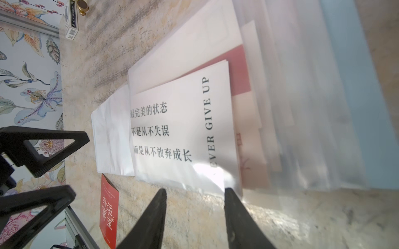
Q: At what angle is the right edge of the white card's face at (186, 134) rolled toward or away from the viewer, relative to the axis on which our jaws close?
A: 38 deg toward
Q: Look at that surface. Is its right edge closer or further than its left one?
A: closer
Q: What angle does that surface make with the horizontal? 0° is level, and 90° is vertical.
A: 3 deg
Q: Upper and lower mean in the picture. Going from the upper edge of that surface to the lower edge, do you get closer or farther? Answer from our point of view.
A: farther
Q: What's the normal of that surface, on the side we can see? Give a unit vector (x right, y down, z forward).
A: x=-0.59, y=0.10, z=-0.80
